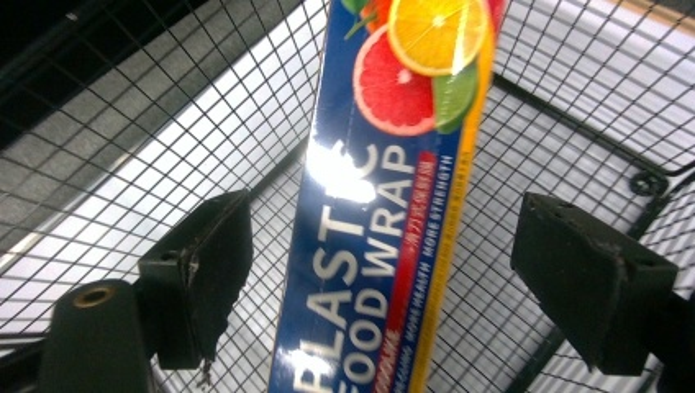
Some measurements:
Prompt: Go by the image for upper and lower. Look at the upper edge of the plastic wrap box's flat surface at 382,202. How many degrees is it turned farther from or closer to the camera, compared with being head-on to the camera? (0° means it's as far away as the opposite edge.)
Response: Closer to the camera by 5 deg.

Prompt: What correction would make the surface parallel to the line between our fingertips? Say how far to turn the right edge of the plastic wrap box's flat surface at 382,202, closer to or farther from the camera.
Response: Turn it farther from the camera by 6 deg.

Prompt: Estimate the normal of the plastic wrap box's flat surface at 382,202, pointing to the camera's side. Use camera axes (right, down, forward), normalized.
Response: x=-0.11, y=0.07, z=-0.99

